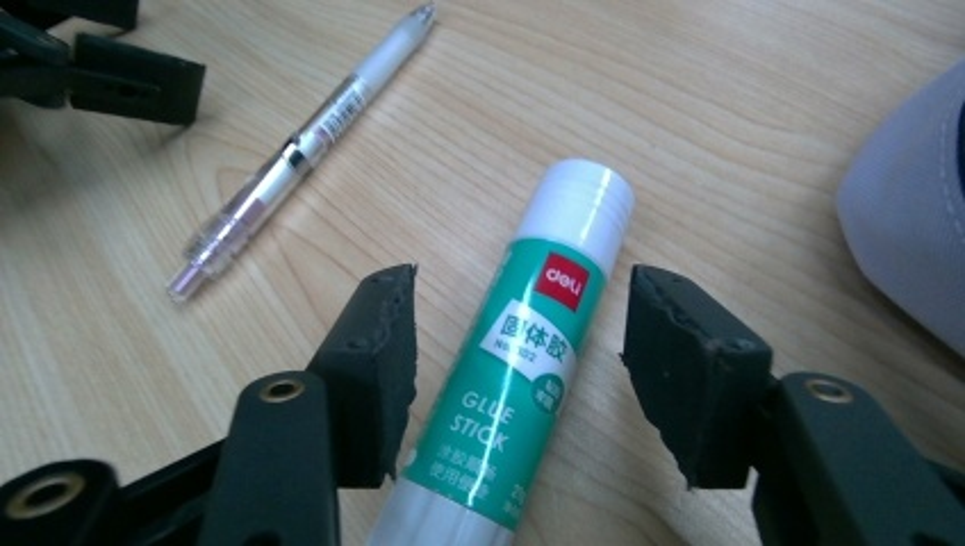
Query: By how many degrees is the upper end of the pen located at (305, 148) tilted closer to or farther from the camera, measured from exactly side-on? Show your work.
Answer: Ends: upper (435, 6); lower (170, 297)
Axis, lower to upper (right, down, forward): x=0.47, y=-0.78, z=0.41
Result: farther by 27 degrees
